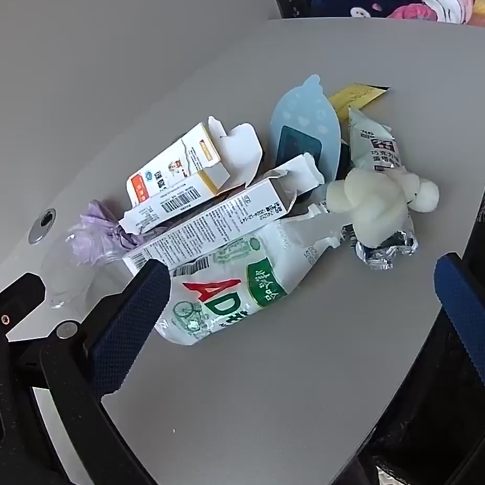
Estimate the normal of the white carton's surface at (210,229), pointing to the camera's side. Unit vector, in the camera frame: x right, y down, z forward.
(-0.22, 0.34, -0.91)
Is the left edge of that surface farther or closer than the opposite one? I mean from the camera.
Farther.
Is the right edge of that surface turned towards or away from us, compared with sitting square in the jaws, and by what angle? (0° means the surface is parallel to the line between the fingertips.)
3 degrees towards.
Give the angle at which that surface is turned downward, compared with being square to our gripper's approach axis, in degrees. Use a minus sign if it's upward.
-7
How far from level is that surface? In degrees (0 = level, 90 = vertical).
53 degrees.
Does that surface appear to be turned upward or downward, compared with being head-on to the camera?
Down.
